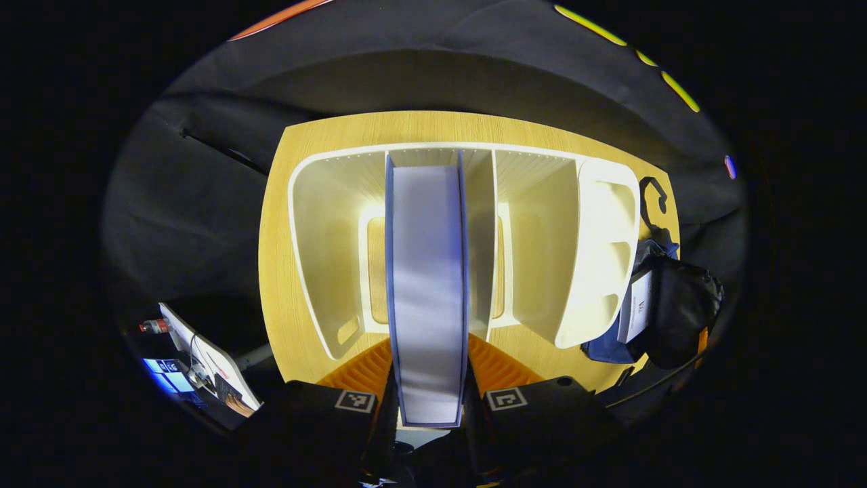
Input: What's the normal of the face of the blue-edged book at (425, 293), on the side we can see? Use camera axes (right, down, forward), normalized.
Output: [0.01, -0.10, -0.99]
